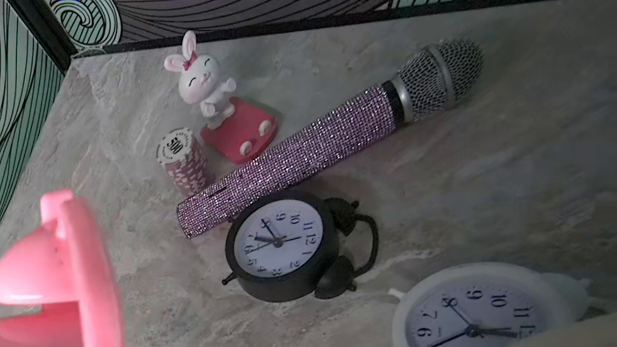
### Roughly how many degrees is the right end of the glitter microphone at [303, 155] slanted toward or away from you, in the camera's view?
away by 4 deg

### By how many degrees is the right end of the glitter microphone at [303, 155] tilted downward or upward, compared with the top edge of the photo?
up by 30 deg

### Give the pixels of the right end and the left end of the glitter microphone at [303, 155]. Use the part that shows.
[482, 54] and [180, 225]

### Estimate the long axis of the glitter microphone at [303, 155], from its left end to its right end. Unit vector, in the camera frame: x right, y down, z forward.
(0.90, -0.43, 0.06)

